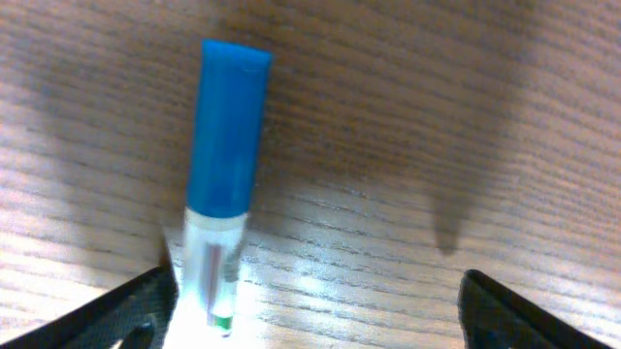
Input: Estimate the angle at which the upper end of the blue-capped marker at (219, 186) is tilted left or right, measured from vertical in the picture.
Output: right by 6 degrees
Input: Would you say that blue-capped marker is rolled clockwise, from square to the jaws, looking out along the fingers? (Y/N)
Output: Y
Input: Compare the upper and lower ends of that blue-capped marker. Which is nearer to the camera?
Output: the upper end
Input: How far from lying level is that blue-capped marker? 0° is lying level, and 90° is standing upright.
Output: 5 degrees
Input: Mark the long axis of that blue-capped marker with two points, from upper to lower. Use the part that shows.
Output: (236, 44) and (203, 335)
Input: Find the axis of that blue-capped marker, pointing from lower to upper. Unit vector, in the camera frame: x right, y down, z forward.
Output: (0.18, -0.95, -0.27)
